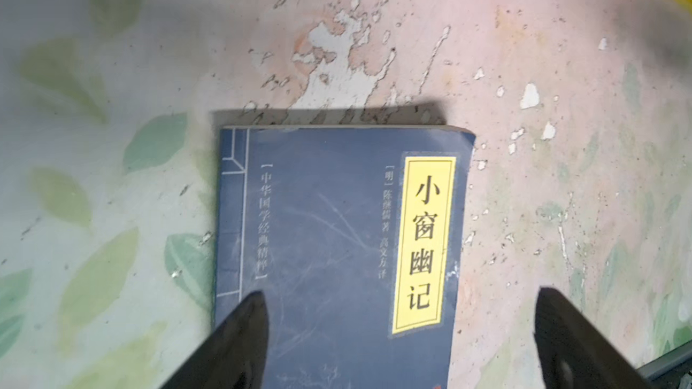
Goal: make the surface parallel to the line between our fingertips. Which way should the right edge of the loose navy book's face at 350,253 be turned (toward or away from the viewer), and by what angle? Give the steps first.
Normal (right, down, forward): x=0.32, y=0.32, z=-0.89
Line between the fingertips: x=0.99, y=0.01, z=-0.13
Result: turn it toward the viewer by 26°
